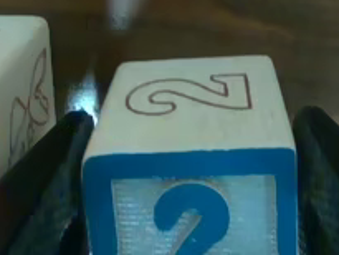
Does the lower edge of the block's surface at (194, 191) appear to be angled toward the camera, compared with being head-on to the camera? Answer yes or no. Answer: no
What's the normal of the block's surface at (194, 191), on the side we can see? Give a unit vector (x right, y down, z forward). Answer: [-0.03, 0.43, -0.90]
